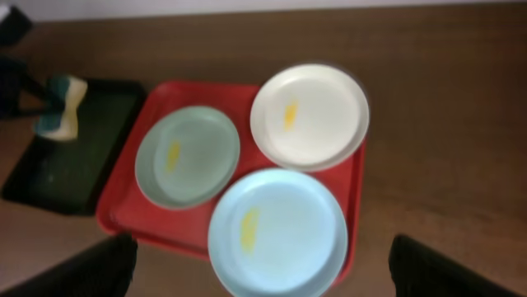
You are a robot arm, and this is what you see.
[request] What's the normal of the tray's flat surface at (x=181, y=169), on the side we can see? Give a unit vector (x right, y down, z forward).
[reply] [-0.17, -0.44, -0.88]
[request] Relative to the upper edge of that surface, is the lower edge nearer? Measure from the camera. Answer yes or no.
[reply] yes
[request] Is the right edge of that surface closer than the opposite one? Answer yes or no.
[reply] yes
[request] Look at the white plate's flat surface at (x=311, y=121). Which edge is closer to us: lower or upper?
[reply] the lower edge
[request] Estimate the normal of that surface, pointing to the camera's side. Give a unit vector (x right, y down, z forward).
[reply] [-0.18, -0.32, -0.93]
